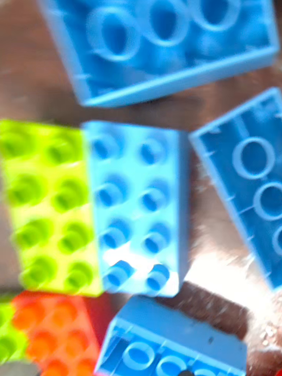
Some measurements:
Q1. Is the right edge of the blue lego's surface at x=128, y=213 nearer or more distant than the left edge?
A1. nearer

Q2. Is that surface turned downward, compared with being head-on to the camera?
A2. yes

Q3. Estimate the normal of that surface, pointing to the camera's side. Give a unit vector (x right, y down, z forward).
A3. x=-0.39, y=0.22, z=-0.89

